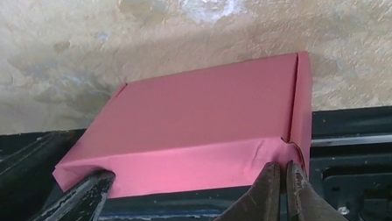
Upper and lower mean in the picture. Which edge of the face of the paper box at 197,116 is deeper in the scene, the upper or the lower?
Upper.

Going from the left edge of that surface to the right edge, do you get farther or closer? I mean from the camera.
Closer.

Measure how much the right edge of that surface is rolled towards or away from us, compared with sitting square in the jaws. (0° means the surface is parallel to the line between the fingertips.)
Towards by 13 deg.

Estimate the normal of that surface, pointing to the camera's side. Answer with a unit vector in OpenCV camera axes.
(-0.36, -0.80, -0.48)

